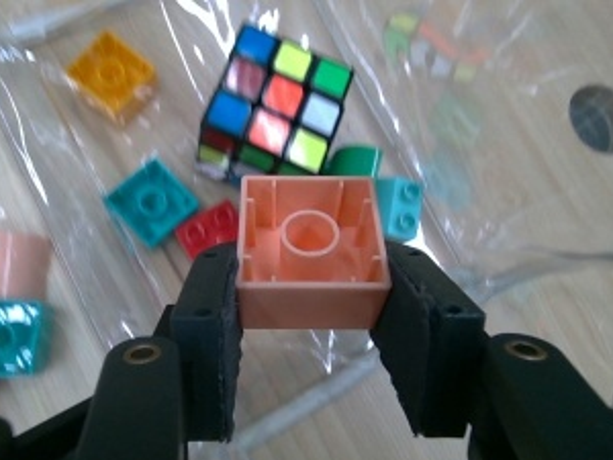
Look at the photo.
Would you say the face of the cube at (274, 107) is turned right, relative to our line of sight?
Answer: yep
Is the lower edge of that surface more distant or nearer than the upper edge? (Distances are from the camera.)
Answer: nearer
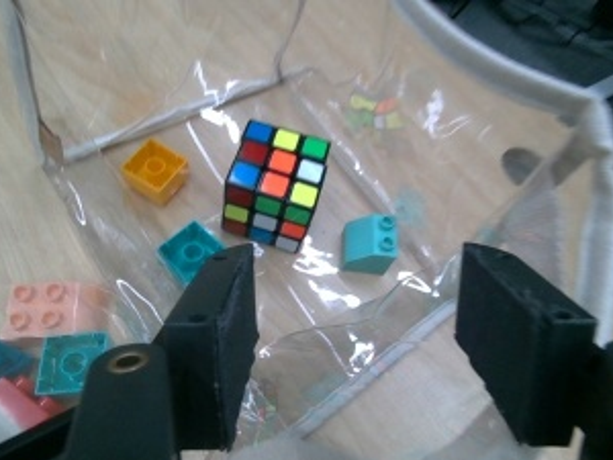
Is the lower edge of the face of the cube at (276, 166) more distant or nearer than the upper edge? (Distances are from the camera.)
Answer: nearer
